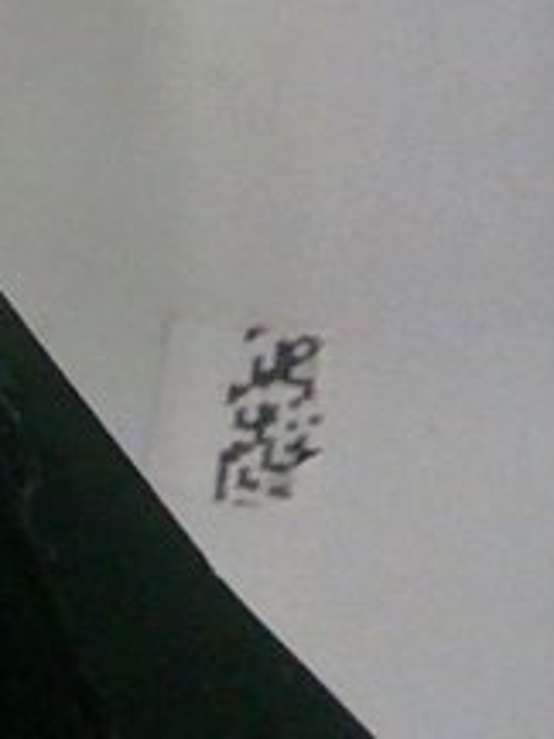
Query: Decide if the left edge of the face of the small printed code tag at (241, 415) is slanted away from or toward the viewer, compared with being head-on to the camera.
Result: toward
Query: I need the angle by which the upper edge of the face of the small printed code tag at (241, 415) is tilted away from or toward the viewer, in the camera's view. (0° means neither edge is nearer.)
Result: 2° away
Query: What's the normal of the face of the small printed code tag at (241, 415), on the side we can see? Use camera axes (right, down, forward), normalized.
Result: [0.45, -0.07, -0.89]
